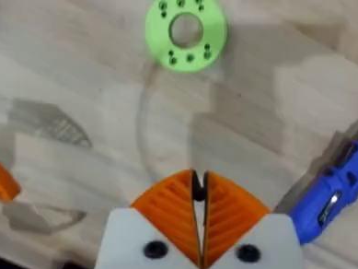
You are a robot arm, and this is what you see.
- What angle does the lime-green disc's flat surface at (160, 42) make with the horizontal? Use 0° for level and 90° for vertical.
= 0 degrees
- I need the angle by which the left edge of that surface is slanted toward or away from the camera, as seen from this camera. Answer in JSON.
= {"direction": "away", "degrees": 6}
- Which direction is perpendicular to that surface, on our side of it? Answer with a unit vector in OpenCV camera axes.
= x=-0.05, y=0.23, z=-0.97
